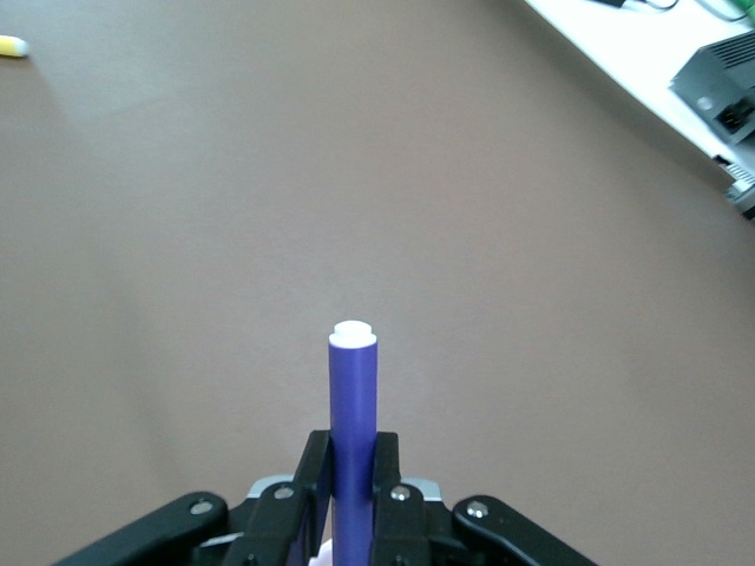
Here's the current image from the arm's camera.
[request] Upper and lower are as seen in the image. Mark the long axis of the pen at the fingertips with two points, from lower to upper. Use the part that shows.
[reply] column 354, row 565 and column 352, row 321
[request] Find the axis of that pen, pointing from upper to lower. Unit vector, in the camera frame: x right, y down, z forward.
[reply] (0.00, 1.00, 0.08)
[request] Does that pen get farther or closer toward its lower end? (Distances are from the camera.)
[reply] farther
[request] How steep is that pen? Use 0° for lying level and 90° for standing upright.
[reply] 32°
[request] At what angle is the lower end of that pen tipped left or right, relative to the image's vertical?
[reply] 0°
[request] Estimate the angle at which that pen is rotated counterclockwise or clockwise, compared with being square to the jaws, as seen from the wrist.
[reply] clockwise by 1°
